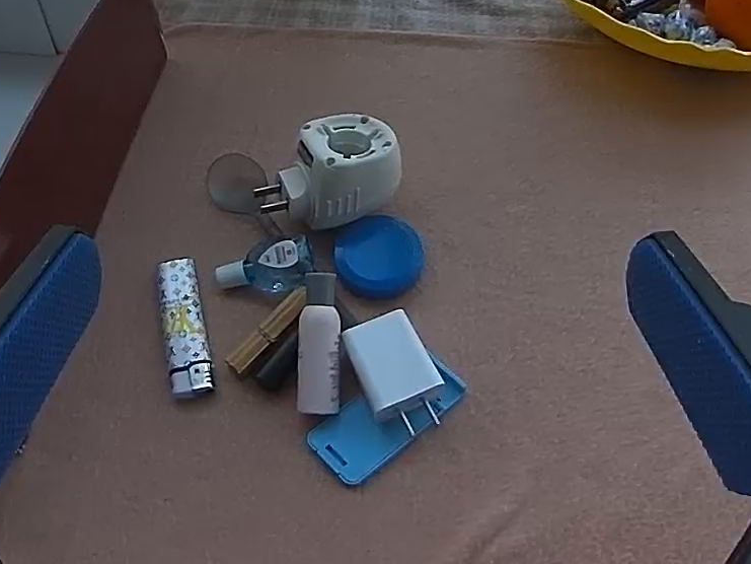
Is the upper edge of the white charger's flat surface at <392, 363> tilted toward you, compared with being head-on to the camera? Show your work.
Normal (right, down, forward): [-0.01, -0.48, -0.87]
Result: no
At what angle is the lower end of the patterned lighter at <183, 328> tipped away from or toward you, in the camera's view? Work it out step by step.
Ends: lower <194, 397>; upper <173, 258>
Axis, upper to lower (right, down, forward): [0.29, 0.86, -0.43]
Result: 25° toward
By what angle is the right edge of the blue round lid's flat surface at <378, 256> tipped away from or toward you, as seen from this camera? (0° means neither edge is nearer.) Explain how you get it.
Normal (right, down, forward): [0.01, -0.46, -0.89]
Result: 1° away
